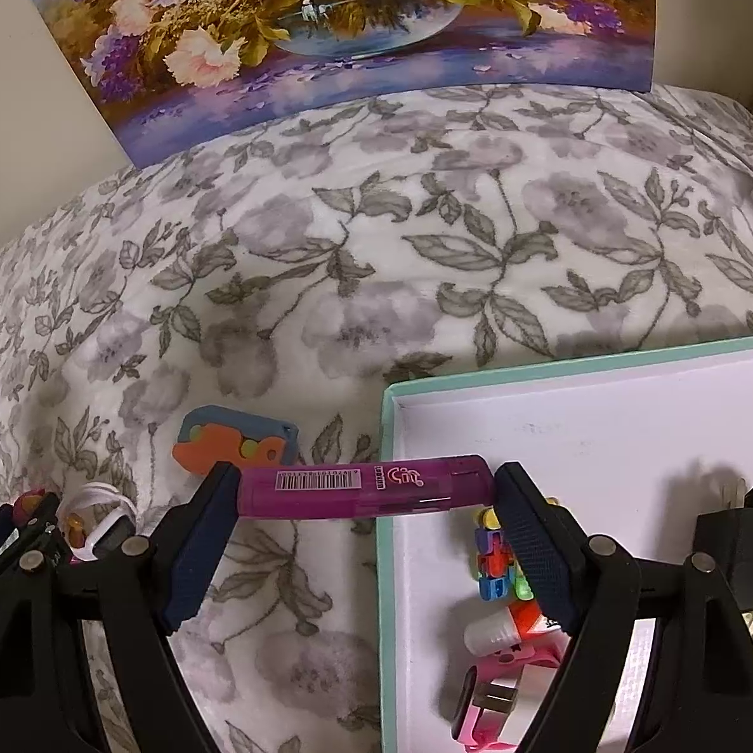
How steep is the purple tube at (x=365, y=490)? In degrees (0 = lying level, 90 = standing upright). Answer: 17 degrees
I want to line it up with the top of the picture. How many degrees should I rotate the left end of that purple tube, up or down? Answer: turn it 4 degrees up
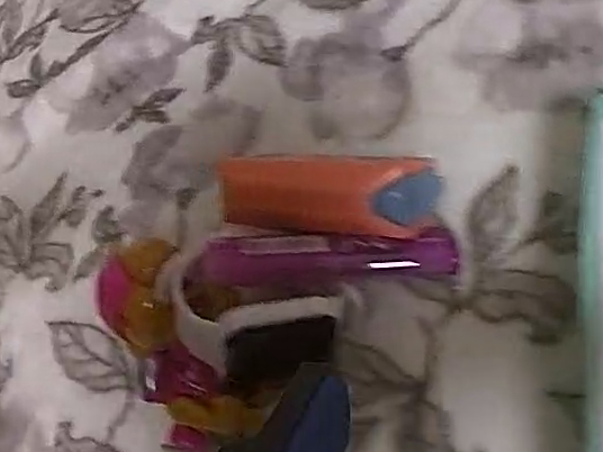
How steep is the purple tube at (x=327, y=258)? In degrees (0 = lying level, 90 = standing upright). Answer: 24 degrees
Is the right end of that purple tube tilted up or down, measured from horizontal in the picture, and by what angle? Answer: 0 degrees
